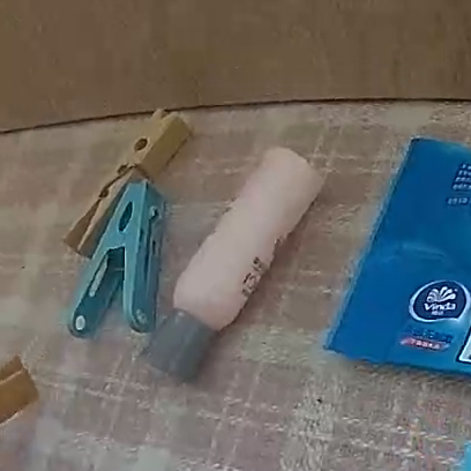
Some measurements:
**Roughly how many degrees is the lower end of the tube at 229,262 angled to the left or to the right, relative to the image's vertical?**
32° left

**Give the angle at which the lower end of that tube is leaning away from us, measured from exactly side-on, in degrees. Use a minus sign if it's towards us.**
-6

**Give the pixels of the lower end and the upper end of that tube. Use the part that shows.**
163,371 and 300,156

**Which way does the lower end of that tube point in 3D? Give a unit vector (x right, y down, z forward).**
[-0.54, 0.83, -0.13]

